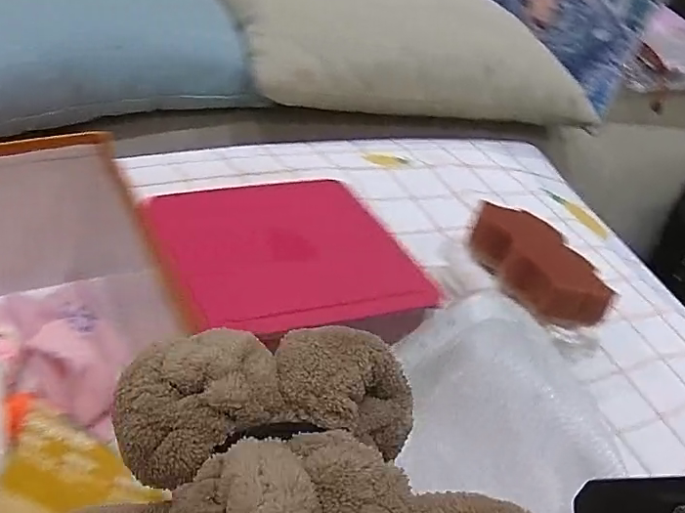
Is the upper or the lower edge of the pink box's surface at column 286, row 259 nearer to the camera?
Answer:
the lower edge
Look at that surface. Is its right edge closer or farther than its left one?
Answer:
farther
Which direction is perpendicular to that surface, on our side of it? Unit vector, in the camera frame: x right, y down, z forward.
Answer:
(0.21, -0.80, -0.56)
